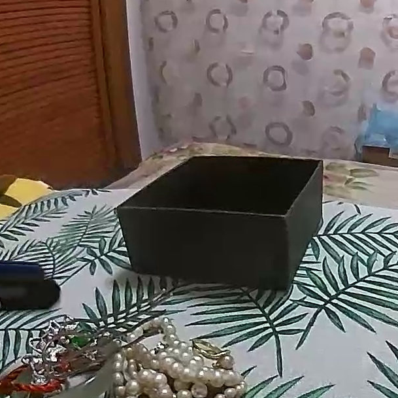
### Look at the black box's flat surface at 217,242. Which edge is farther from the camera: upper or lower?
lower

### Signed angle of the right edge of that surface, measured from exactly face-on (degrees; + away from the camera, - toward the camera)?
-25

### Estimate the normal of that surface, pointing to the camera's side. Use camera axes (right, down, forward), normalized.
(-0.42, 0.40, -0.82)

